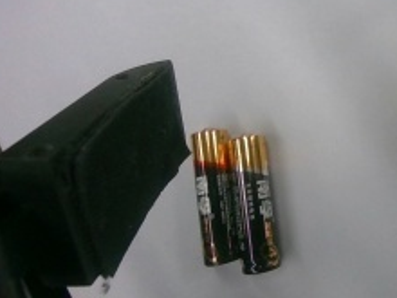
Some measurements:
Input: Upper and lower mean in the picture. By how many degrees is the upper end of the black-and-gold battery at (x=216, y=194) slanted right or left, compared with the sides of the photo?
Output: 4° left.
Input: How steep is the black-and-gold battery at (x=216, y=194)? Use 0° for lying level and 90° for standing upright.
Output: 0°.
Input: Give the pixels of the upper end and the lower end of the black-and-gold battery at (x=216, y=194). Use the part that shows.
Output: (x=211, y=129) and (x=221, y=264)
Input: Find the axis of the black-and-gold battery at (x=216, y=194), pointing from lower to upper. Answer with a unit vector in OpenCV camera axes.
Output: [-0.08, -0.99, 0.10]
